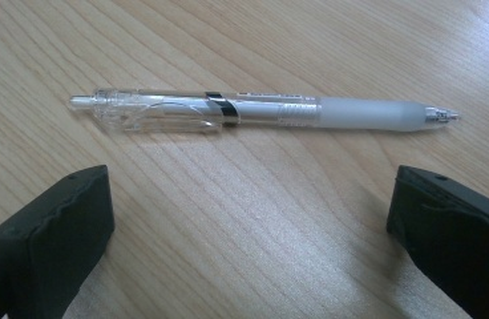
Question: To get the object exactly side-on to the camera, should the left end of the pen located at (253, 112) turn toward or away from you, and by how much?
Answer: Turn it 4 deg away from me

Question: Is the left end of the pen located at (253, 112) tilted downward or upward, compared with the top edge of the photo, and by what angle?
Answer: 1 deg up

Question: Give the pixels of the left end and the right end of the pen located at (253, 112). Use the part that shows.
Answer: (70, 109) and (459, 116)

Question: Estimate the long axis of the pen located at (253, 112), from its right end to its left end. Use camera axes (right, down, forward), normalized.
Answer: x=-1.00, y=-0.02, z=-0.03

